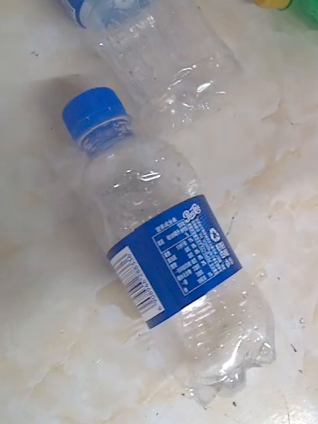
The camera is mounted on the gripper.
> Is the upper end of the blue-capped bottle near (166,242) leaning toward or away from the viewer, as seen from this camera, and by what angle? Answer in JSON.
{"direction": "away", "degrees": 16}
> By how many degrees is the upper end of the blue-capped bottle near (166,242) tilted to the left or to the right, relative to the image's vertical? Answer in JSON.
{"direction": "left", "degrees": 31}
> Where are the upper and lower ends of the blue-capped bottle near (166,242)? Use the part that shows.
(79,94) and (248,380)
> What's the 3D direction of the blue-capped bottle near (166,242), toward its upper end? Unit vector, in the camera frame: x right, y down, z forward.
x=-0.50, y=-0.81, z=0.30
